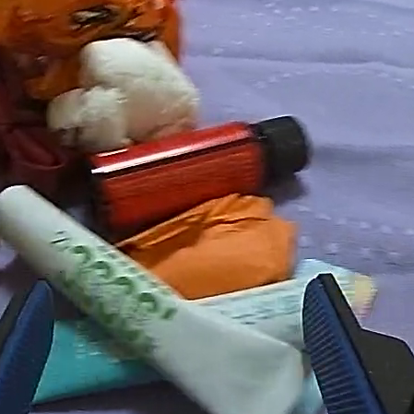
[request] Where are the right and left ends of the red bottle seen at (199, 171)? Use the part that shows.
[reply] (308, 139) and (89, 202)
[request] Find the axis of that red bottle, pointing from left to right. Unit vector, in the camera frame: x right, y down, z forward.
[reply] (0.89, -0.28, 0.37)
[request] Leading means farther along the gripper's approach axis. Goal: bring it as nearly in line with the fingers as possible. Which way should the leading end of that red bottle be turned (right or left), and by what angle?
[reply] Turn it left by 66 degrees
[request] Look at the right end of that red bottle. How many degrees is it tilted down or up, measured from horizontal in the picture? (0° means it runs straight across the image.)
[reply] Up by 16 degrees
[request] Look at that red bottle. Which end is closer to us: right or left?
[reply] Left
